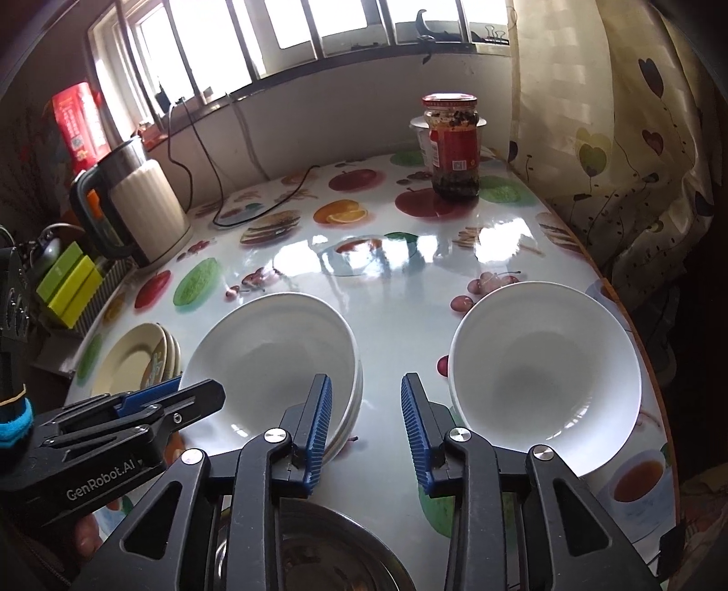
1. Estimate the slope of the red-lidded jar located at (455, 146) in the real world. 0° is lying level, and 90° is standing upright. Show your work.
Ends: upper (451, 93); lower (455, 200)
Axis, lower to upper (right, down, forward): x=-0.17, y=-0.69, z=-0.71
Up: x=-0.20, y=-0.67, z=-0.71
Result: 88°.
